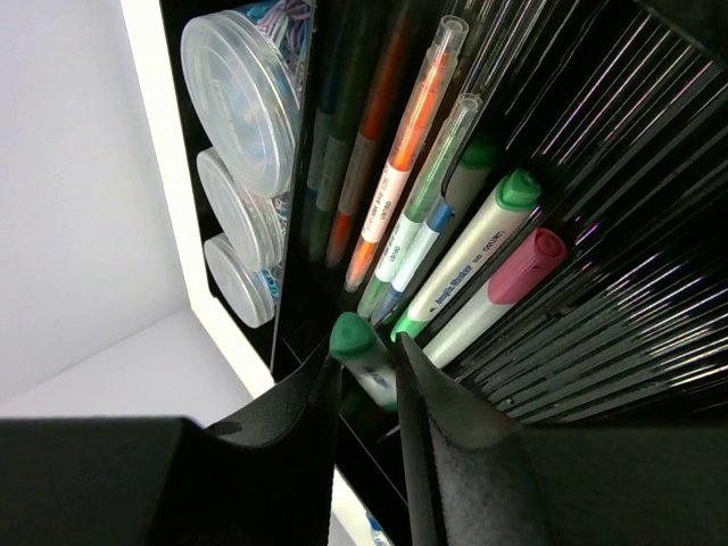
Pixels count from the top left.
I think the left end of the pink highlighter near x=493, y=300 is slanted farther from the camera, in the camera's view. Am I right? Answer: Yes.
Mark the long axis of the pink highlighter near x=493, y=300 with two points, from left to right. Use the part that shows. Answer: x=431, y=360 and x=558, y=236
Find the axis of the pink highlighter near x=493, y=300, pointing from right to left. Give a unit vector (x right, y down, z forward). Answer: (-0.21, 0.49, 0.85)
